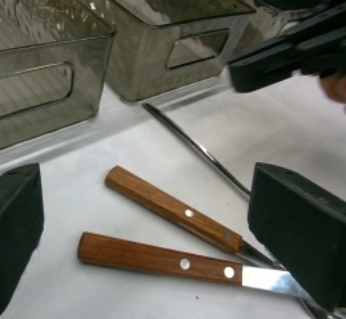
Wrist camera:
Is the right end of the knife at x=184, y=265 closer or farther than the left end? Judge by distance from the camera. Farther
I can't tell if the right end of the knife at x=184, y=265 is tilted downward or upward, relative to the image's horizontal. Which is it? Downward
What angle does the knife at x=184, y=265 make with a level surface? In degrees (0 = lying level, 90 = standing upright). 1°
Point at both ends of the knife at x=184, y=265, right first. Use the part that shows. x=310, y=287 and x=78, y=247
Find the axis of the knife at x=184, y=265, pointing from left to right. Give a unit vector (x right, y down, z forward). x=0.95, y=0.20, z=0.25
